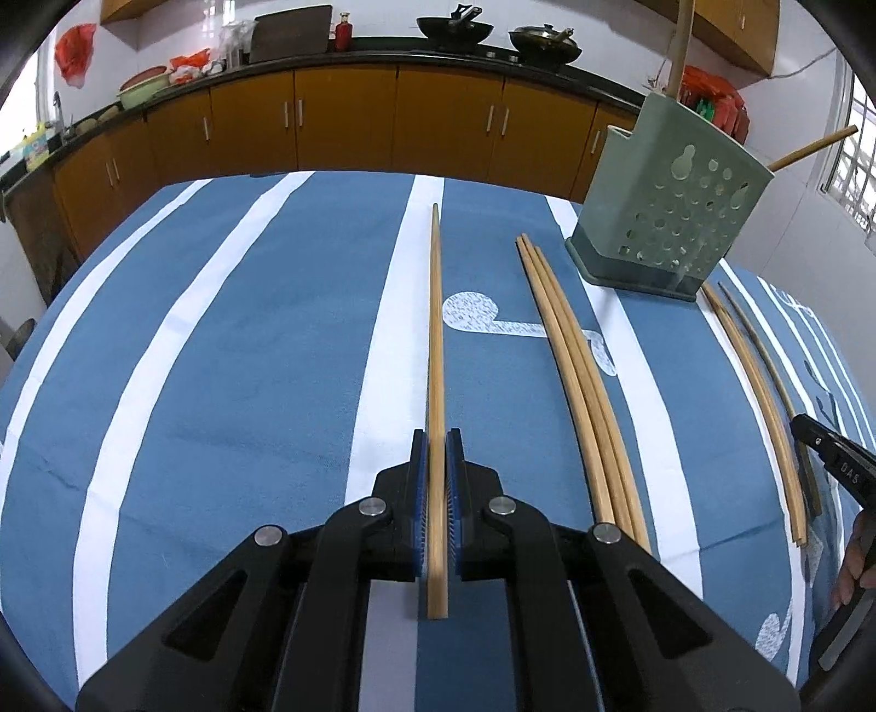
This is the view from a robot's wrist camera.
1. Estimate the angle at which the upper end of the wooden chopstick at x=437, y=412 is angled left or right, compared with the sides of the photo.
1 deg left
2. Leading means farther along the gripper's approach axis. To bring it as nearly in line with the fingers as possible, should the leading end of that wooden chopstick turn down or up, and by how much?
turn it 36 deg down
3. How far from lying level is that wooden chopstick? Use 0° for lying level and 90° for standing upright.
0 deg
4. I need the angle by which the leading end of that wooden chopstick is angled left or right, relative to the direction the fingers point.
0 deg
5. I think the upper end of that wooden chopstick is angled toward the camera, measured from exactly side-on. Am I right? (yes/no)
no
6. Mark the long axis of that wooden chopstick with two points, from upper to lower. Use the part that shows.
x=434, y=204 and x=439, y=619
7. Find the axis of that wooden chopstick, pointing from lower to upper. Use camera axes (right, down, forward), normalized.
[-0.01, -0.78, 0.63]
